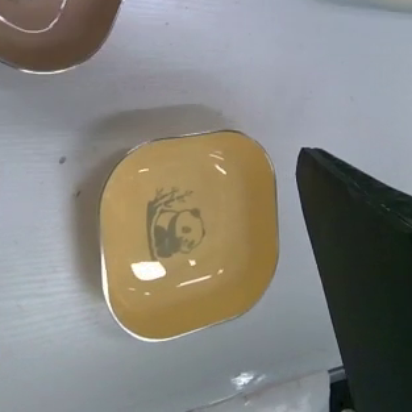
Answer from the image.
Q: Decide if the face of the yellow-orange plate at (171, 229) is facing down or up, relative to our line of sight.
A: Down.
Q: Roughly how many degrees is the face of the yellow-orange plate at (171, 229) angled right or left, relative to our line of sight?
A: Right by 27 deg.
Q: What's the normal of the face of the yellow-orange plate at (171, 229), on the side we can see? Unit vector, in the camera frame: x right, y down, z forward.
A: x=0.50, y=0.21, z=-0.84
